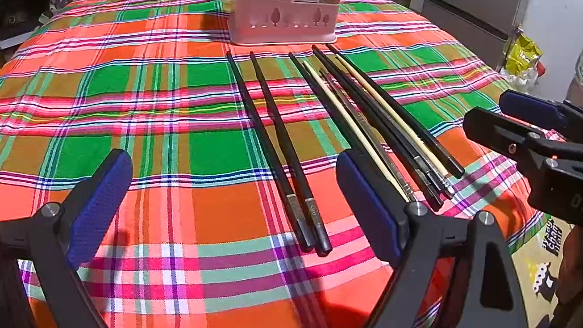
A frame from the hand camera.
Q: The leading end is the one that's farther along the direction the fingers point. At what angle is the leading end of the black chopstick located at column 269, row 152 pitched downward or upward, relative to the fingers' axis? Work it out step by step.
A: Ends: upper column 227, row 51; lower column 310, row 251
Axis, lower to upper (right, down, forward): x=-0.36, y=-0.75, z=0.56
Fingers: x=-0.20, y=-0.56, z=0.81
Result: 17 degrees upward
